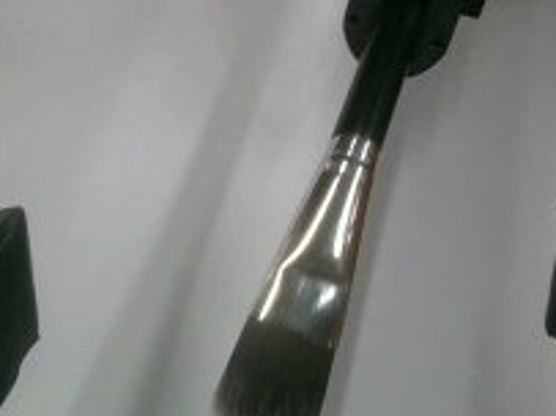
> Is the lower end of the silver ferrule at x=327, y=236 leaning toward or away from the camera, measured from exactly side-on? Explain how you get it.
Ends: lower x=295, y=337; upper x=359, y=135
Axis, upper to lower (right, down, forward): (-0.30, 0.82, -0.49)
Result: toward the camera
